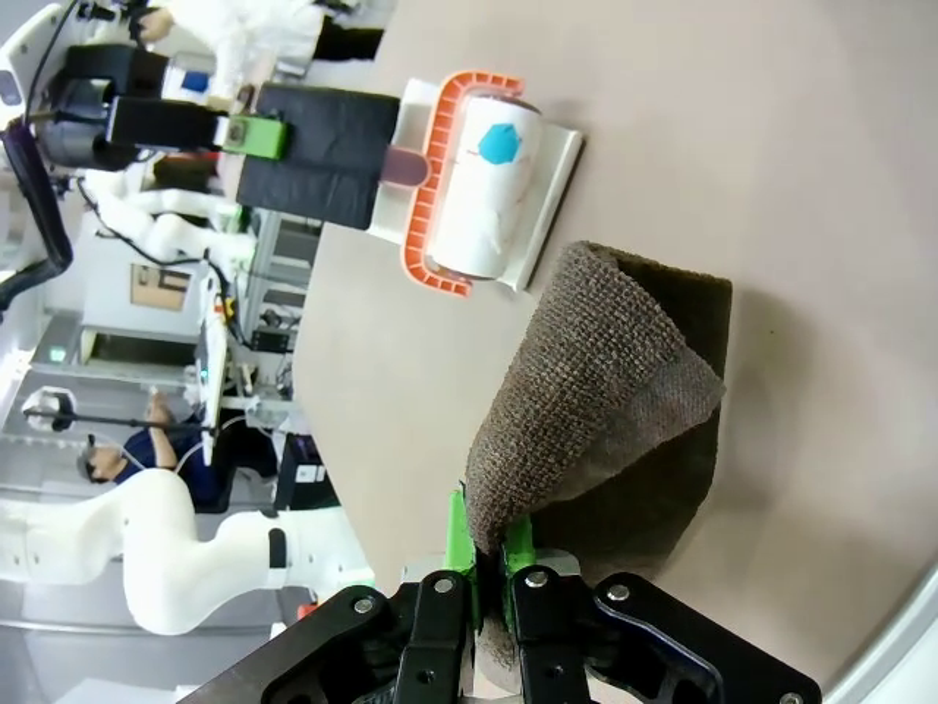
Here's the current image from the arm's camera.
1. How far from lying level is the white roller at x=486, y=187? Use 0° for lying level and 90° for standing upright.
6 degrees.
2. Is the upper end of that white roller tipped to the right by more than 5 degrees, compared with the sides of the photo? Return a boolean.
True
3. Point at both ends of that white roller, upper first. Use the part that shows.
x=508, y=101 and x=465, y=274
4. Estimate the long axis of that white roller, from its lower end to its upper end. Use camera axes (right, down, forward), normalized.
[0.23, -0.90, -0.37]
